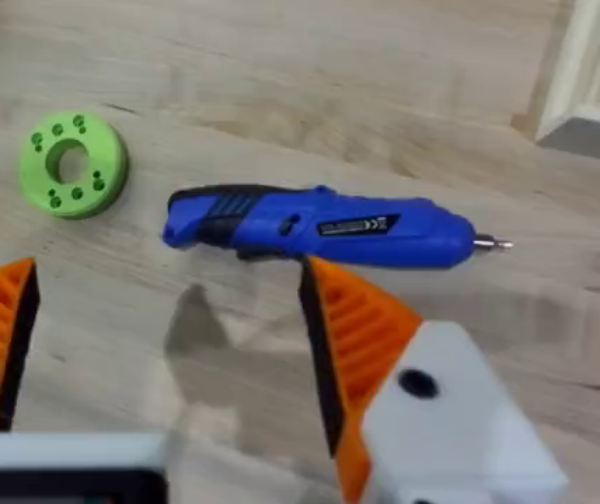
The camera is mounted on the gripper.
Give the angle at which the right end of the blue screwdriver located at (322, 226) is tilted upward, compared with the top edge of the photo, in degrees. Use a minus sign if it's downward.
-6
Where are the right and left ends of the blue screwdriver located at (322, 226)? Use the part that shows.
(512, 247) and (165, 208)
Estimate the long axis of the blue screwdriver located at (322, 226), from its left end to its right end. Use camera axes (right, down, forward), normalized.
(0.99, 0.13, -0.02)
